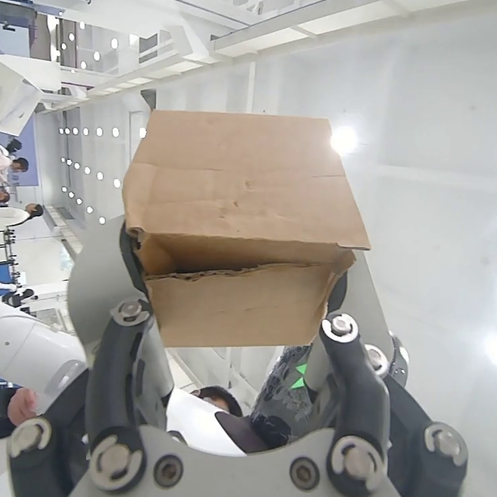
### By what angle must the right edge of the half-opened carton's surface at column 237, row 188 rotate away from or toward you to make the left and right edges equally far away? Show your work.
Normal (right, down, forward): (0.09, -0.60, -0.79)
Result: Turn it 5 degrees toward me

